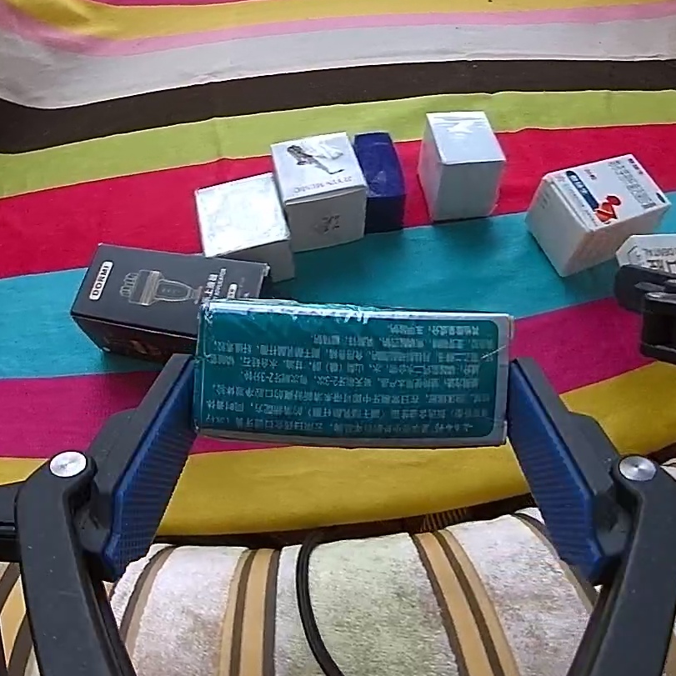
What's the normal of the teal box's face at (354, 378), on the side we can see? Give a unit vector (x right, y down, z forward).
[0.04, 0.01, -1.00]
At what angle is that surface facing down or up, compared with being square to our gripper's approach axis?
Up by 27°
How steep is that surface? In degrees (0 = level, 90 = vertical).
26°
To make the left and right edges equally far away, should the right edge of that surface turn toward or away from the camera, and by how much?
Turn it toward the camera by 4°
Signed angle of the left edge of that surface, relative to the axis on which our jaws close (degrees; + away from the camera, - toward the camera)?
-3
